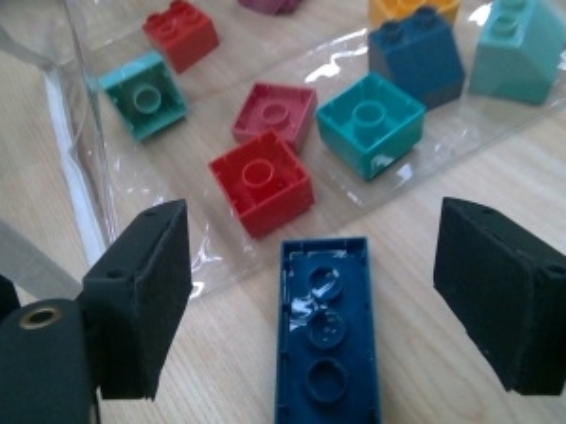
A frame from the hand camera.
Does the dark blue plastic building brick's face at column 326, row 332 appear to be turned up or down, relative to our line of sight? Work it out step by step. Normal (right, down, forward): [-0.17, -0.47, -0.87]
Result: up
